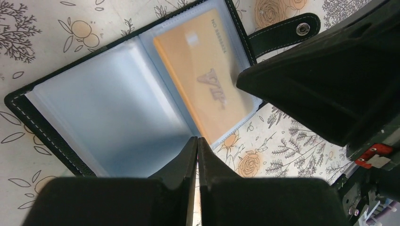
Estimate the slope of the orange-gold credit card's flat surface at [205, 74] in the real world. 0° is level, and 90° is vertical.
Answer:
1°
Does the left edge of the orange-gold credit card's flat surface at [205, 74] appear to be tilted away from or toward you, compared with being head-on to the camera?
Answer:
toward me
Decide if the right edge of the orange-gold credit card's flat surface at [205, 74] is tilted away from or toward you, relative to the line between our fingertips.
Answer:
away from me
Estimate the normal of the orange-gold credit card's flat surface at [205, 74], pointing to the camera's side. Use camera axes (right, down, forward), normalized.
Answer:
[0.46, 0.11, -0.88]
